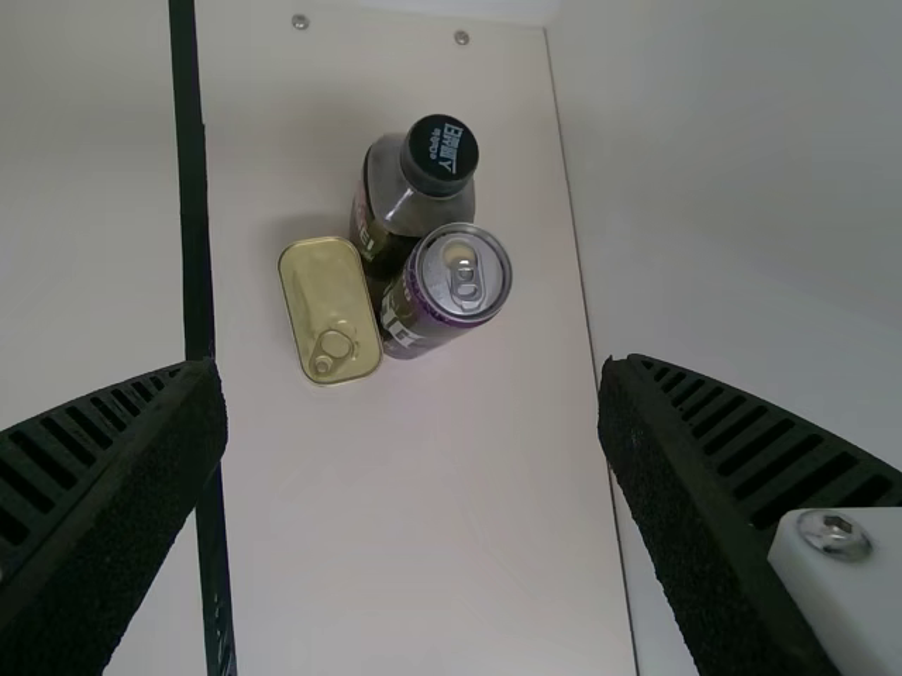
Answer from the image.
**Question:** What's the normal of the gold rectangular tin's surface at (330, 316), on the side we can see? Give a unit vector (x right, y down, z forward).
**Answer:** [0.24, -0.13, -0.96]

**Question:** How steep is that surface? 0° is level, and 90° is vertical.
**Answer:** 4°.

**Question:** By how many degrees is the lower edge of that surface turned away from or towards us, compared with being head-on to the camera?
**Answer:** 10° towards us.

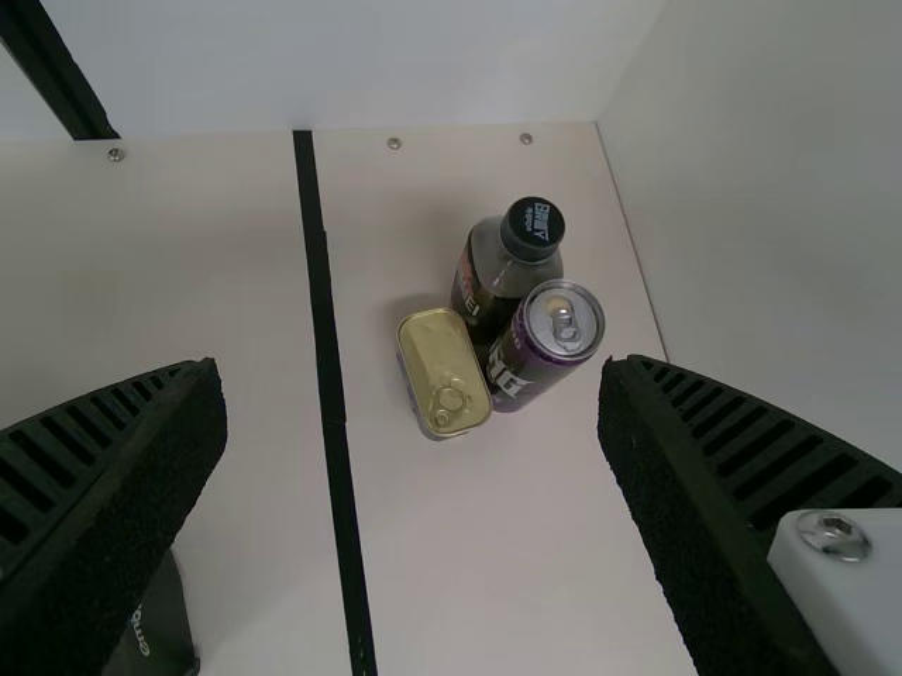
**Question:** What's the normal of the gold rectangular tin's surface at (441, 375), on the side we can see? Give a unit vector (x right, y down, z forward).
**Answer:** [0.10, -0.30, -0.95]

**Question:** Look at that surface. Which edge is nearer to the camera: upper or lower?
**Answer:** The lower edge.

